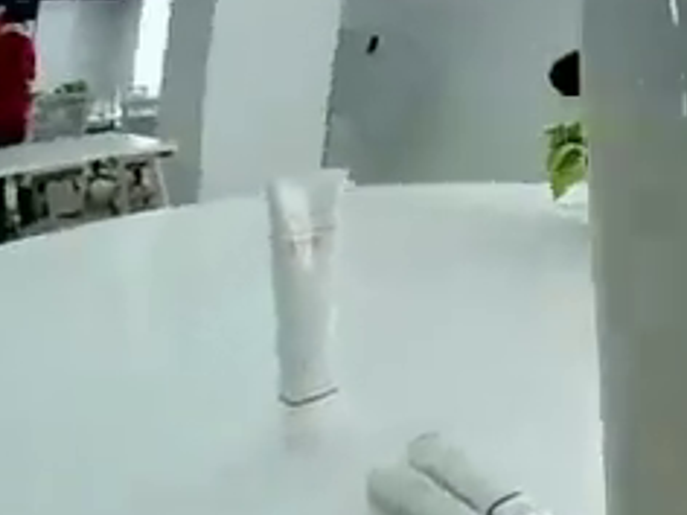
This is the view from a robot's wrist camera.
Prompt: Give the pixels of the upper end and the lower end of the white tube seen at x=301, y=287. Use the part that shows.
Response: x=303, y=170 and x=306, y=404

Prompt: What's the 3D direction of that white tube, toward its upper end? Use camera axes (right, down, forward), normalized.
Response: (0.00, -0.97, -0.25)

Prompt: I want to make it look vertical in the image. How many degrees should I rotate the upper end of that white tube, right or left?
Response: turn it 1 deg right

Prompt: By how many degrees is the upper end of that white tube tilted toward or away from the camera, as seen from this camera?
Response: 18 deg toward

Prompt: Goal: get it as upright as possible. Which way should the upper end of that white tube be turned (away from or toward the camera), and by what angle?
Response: turn it 2 deg toward the camera

